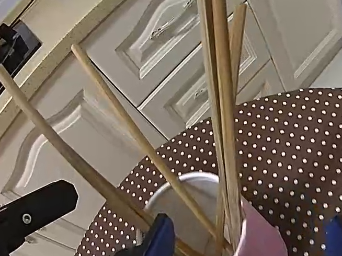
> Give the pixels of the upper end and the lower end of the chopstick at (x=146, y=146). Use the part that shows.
(x=74, y=43) and (x=226, y=245)
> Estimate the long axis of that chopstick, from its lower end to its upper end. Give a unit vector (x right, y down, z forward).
x=-0.59, y=-0.80, z=-0.13
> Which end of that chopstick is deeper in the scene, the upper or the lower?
lower
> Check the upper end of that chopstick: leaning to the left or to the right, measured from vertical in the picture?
left
